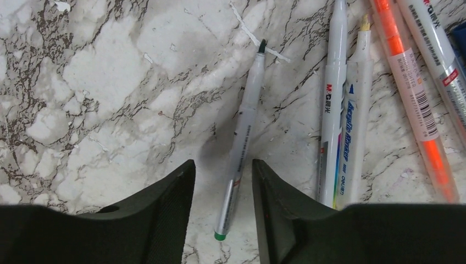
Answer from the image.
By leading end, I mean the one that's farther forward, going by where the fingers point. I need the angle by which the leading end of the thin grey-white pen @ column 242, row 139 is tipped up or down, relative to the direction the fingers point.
Up by 62 deg

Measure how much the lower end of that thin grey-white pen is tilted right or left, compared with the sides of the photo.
Left by 11 deg

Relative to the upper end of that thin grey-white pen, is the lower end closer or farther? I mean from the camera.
Farther

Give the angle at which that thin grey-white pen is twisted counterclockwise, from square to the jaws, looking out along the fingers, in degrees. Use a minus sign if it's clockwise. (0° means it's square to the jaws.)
-11

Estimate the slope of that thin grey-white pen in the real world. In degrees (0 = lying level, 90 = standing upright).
1 deg

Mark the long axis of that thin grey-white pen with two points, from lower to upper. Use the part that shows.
column 222, row 241 and column 261, row 39

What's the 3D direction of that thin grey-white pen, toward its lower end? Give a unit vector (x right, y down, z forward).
x=-0.16, y=0.92, z=0.36

